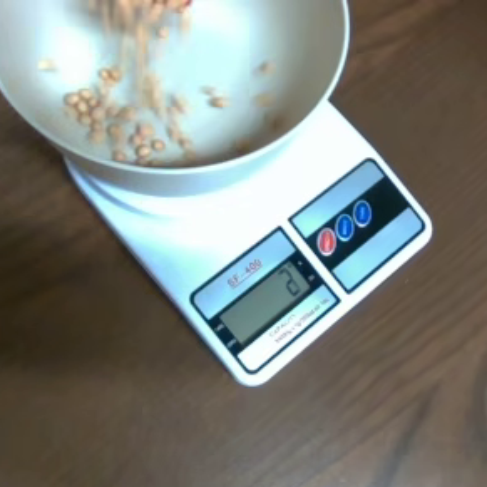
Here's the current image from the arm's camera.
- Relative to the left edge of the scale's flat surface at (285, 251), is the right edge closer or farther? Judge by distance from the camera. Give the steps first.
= Normal (right, down, forward): (0.15, -0.28, -0.95)
Result: Farther
